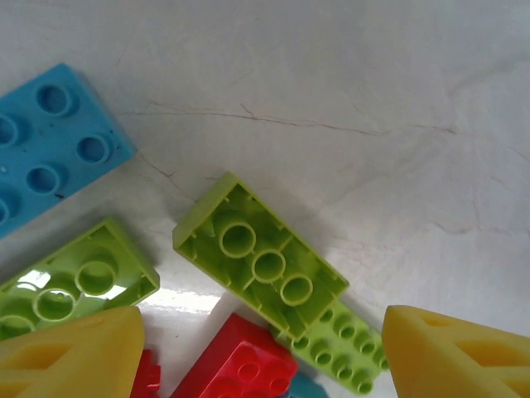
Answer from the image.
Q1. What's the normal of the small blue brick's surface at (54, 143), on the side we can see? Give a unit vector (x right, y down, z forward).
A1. (0.32, 0.24, -0.92)

